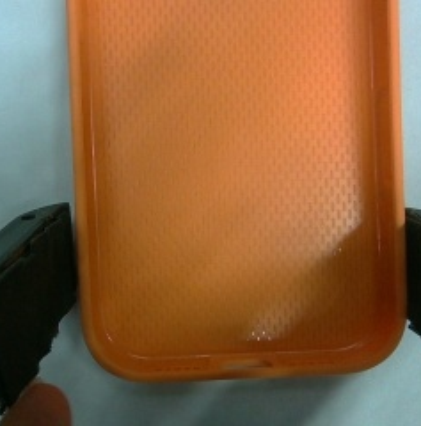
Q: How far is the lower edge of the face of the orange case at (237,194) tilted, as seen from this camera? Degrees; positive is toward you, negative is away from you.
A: 3
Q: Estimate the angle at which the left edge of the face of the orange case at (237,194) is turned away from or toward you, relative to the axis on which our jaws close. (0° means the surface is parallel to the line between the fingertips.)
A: 1 degree away.
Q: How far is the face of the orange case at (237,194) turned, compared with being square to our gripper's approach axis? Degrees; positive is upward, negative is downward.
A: 17
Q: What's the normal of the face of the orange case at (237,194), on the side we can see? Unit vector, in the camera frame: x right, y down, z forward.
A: x=0.02, y=0.00, z=-1.00
